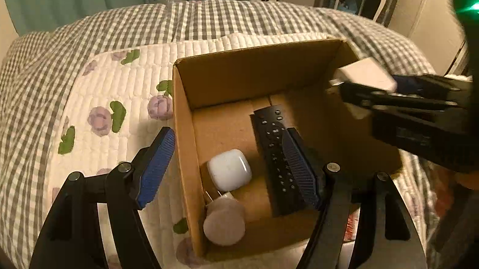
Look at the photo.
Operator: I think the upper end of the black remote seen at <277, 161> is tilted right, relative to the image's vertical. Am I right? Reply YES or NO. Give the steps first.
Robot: Ends: upper <263, 108>; lower <288, 214>
Result: NO
